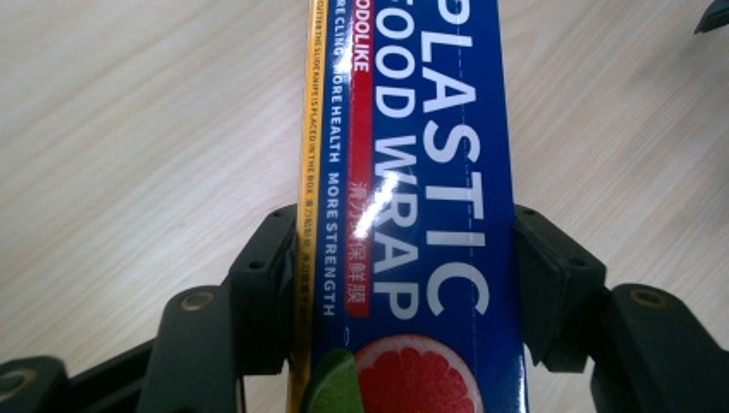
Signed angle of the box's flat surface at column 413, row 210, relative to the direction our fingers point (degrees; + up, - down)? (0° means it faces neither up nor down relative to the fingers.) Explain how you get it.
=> Normal (right, down, forward): [0.09, -0.30, -0.95]
Fingers: [0.00, -0.30, 0.95]
Result: 35
